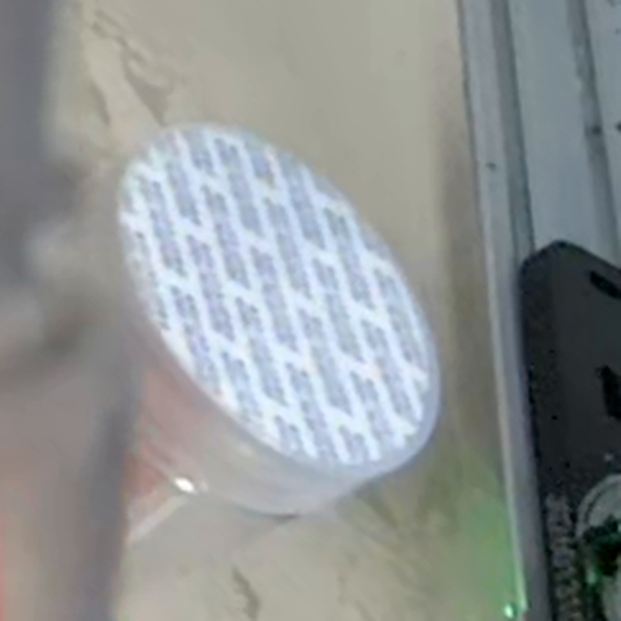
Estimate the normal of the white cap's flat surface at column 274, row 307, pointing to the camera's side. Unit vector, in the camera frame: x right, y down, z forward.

[0.69, -0.42, -0.58]

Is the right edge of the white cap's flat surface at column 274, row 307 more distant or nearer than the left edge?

More distant

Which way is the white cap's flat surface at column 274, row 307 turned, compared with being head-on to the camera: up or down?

Up

